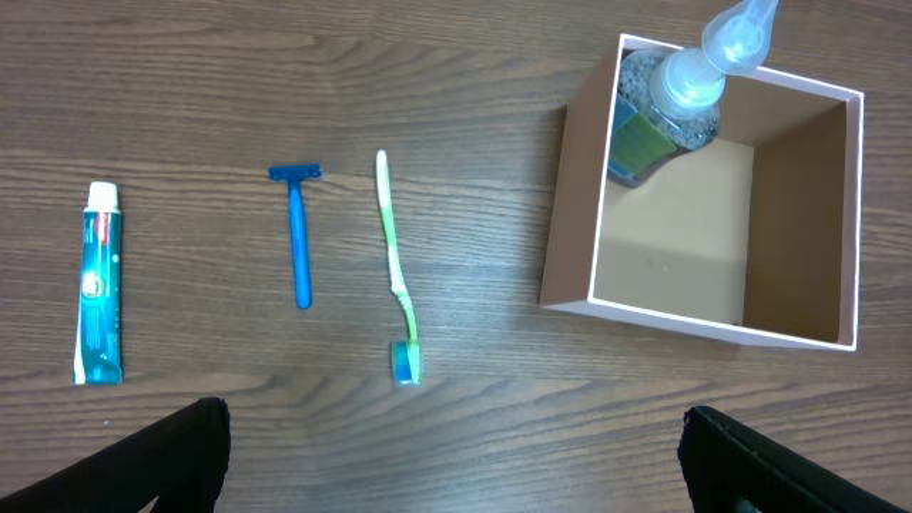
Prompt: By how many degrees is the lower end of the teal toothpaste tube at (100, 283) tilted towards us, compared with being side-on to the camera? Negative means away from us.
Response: 1

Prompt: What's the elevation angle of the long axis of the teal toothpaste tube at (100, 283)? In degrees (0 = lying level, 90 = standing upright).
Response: 5 deg

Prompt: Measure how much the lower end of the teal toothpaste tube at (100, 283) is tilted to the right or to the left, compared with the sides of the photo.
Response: left by 2 deg

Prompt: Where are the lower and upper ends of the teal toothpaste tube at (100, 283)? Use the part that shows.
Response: (97, 385) and (103, 182)

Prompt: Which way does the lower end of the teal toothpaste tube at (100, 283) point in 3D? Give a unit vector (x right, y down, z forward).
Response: (0.02, 1.00, -0.06)

